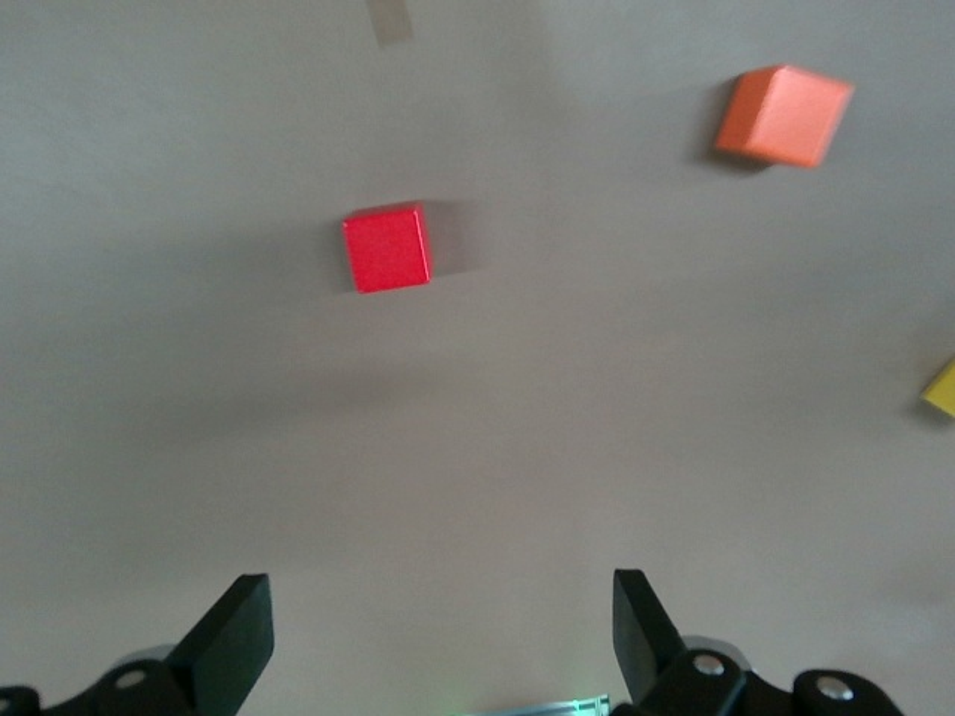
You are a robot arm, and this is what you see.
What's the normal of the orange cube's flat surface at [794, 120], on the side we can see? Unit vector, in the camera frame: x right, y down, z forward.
x=0.05, y=0.34, z=-0.94
